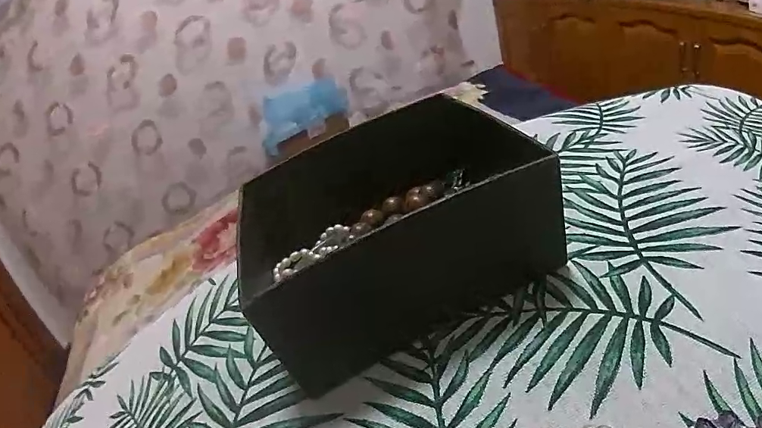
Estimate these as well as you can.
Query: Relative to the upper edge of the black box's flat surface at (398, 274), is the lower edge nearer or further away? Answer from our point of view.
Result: further away
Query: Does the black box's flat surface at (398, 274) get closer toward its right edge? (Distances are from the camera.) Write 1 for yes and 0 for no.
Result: 0
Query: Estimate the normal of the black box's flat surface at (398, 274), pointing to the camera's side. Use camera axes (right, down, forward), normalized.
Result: x=0.27, y=0.41, z=-0.87
